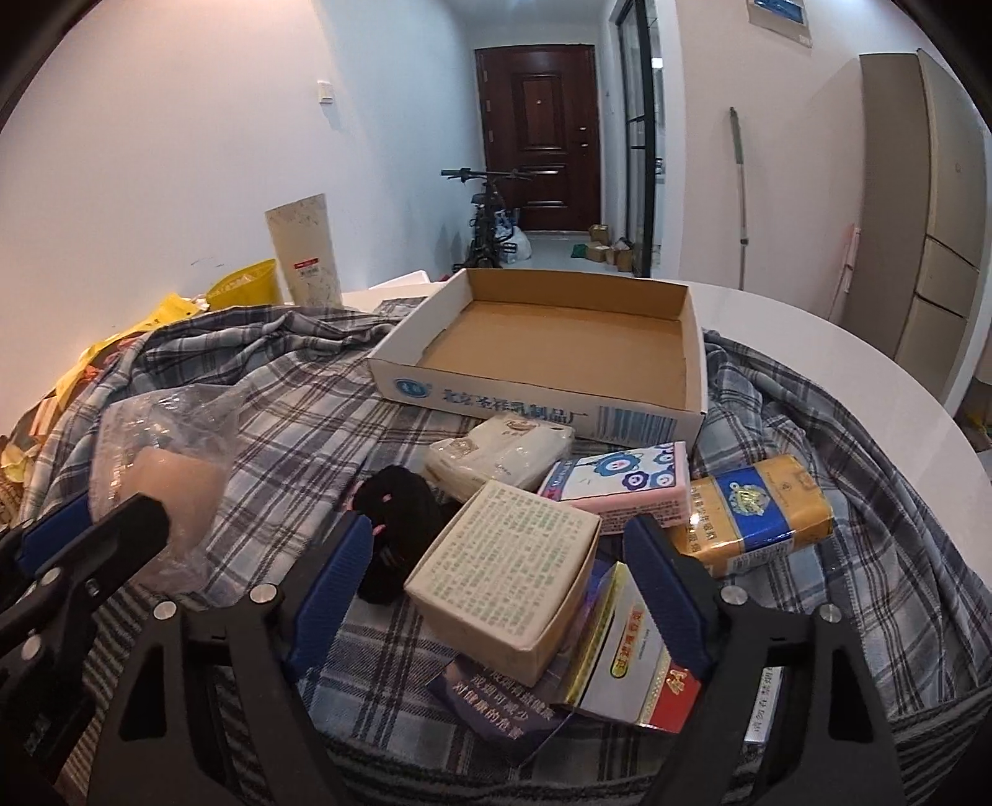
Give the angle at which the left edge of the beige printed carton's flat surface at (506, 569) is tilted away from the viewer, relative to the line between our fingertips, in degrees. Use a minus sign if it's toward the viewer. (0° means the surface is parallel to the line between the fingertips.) 7
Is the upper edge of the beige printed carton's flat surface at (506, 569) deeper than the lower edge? yes
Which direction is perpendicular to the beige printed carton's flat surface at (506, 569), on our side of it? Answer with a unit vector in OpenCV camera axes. [-0.11, -0.79, -0.60]
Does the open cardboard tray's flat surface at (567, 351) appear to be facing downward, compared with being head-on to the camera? no
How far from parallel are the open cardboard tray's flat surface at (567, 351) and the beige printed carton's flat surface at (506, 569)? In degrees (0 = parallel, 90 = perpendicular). 4°
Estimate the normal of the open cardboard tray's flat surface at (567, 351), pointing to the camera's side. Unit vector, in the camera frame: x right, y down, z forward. [-0.11, -0.75, -0.65]
